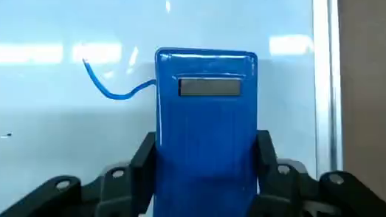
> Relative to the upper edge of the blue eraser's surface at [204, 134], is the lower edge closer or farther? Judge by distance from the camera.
Farther
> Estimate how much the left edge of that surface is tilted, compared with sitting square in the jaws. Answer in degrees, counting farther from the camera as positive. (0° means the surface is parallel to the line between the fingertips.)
-6
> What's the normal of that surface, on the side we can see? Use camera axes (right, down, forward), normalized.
x=-0.02, y=0.21, z=-0.98
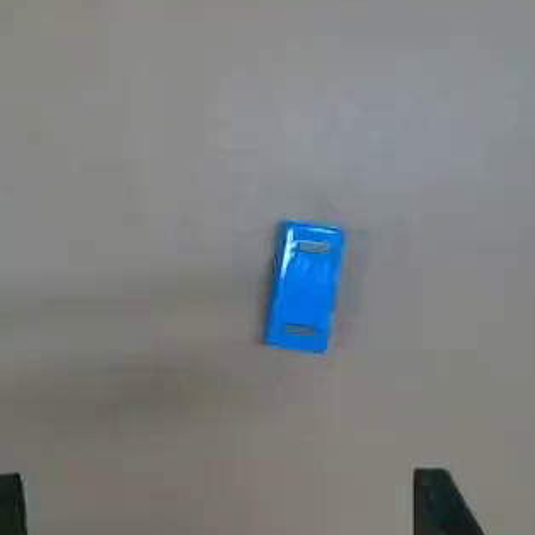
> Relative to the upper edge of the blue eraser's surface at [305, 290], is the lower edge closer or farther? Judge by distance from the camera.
Farther
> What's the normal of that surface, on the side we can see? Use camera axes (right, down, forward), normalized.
x=-0.02, y=0.15, z=-0.99
